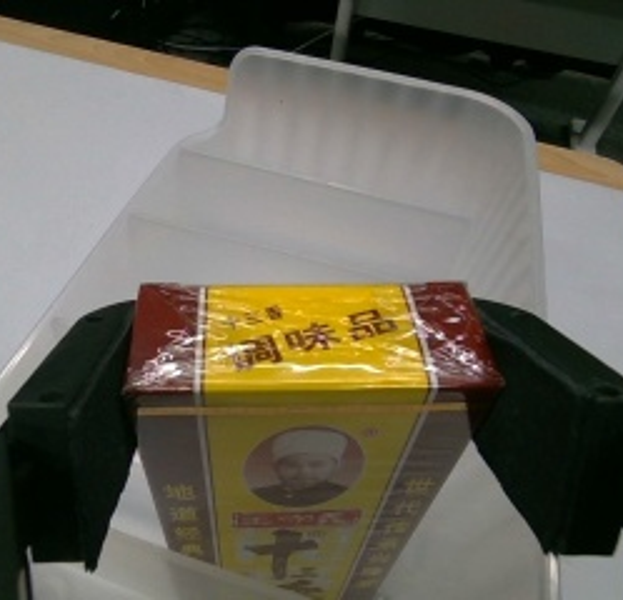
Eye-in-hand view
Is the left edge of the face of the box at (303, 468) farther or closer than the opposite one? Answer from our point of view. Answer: Closer.
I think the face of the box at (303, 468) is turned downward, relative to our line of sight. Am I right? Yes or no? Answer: Yes.
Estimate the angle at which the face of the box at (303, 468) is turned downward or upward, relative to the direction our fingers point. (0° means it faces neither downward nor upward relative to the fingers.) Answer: Down by 24°.
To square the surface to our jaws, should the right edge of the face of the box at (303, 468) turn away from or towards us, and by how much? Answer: Turn it towards us by 1°.
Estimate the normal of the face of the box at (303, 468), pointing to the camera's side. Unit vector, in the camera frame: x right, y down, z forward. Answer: [0.10, 0.67, -0.74]
